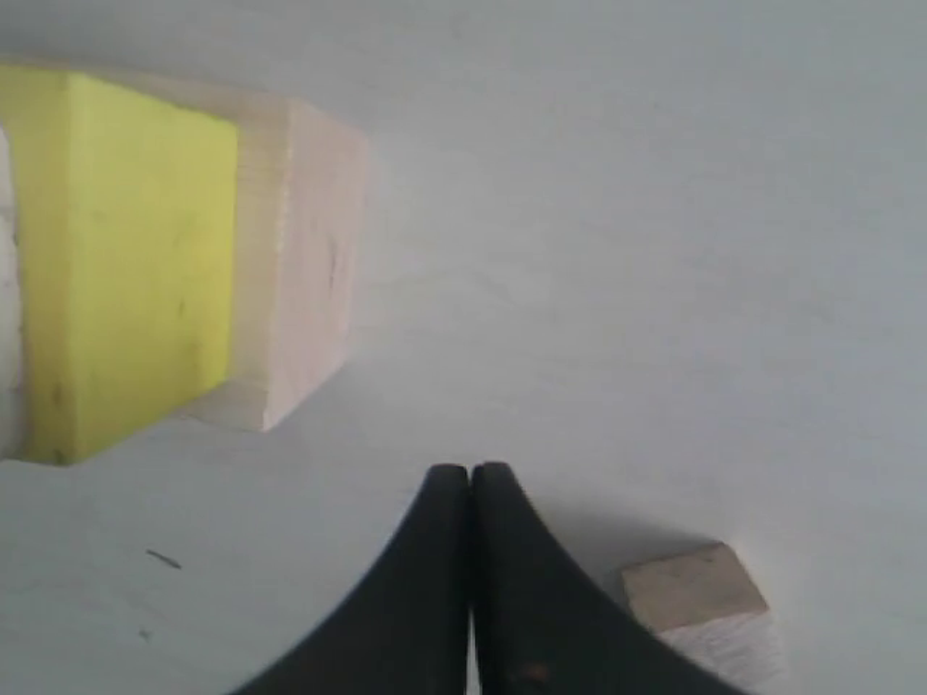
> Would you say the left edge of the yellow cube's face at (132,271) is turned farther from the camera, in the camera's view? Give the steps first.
Normal (right, down, forward): [0.99, 0.14, -0.09]
Result: No.
